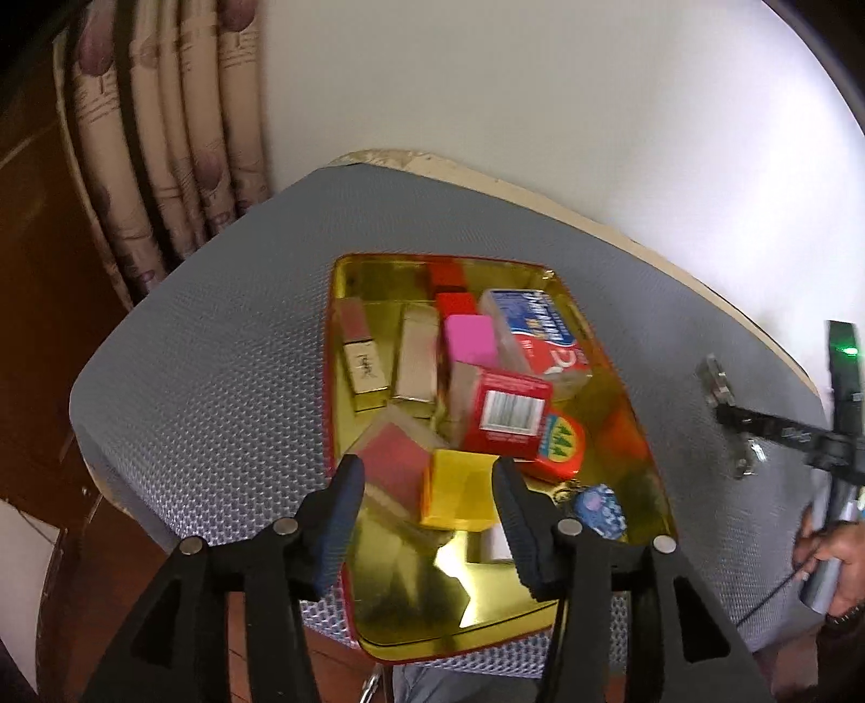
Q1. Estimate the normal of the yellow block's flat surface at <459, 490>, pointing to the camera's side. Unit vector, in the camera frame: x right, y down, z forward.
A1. x=0.17, y=-0.53, z=-0.83

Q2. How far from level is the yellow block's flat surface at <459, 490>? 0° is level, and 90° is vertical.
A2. 6°.

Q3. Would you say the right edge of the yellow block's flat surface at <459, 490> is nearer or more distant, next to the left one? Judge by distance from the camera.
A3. More distant.

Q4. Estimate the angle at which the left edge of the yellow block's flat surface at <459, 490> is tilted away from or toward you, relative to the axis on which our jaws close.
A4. 8° toward.

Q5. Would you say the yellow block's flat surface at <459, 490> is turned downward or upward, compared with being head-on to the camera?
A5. Up.

